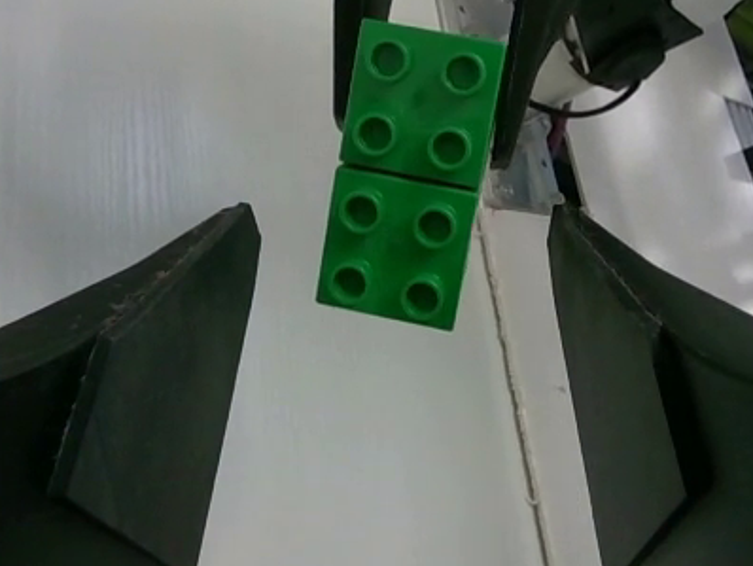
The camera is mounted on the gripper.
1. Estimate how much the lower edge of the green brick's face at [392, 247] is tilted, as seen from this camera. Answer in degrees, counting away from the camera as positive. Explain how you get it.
Normal (right, down, forward): (-0.15, 0.18, -0.97)
Result: 8
